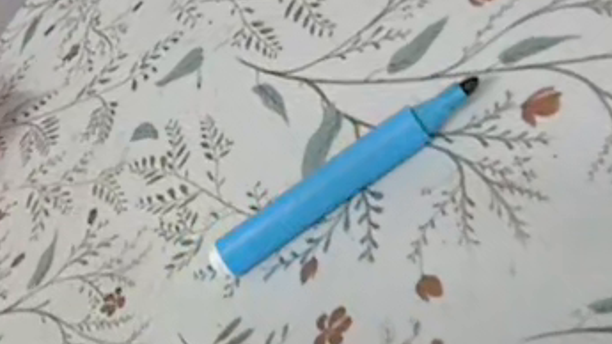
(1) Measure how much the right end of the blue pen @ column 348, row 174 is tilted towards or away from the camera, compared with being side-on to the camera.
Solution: Towards by 11 deg
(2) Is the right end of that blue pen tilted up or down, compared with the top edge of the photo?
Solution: Up
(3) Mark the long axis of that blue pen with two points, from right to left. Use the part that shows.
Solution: column 479, row 80 and column 221, row 264
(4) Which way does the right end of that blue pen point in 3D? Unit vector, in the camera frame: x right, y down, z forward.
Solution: x=0.80, y=-0.55, z=-0.21
